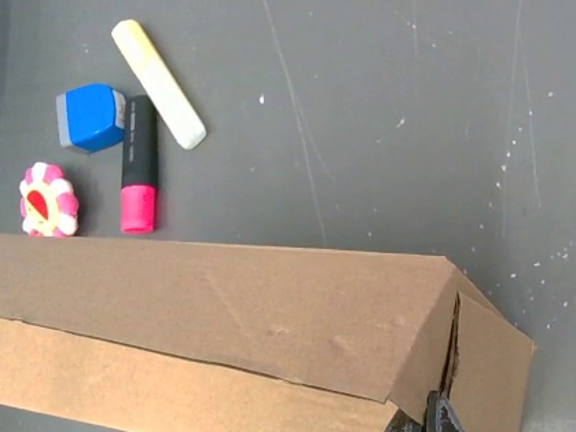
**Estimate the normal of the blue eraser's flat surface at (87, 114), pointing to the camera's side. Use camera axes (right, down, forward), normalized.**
x=-0.47, y=-0.23, z=-0.85

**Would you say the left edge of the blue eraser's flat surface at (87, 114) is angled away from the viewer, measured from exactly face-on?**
yes

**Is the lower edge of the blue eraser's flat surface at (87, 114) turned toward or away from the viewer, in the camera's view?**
toward

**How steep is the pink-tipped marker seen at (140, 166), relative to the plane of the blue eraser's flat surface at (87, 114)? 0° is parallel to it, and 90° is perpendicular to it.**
3 degrees

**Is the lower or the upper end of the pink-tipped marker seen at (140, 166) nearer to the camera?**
lower

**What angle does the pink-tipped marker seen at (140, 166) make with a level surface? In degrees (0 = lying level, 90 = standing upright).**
3 degrees

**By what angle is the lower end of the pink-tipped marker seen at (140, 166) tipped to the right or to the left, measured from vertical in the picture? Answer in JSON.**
{"direction": "left", "degrees": 3}

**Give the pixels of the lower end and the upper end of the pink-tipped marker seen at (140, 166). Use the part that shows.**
(137, 234) and (143, 95)

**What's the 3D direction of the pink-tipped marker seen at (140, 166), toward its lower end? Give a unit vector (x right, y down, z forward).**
x=-0.04, y=0.95, z=-0.30

